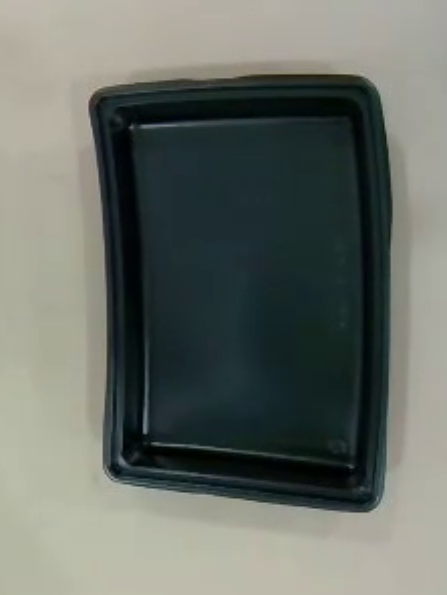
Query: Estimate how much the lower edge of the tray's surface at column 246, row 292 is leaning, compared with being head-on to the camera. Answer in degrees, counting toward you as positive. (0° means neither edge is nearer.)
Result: -1
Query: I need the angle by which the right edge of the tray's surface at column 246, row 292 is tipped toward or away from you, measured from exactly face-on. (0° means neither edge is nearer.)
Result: toward by 5°
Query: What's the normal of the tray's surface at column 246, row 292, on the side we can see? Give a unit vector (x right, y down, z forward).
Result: [-0.12, 0.03, -0.99]
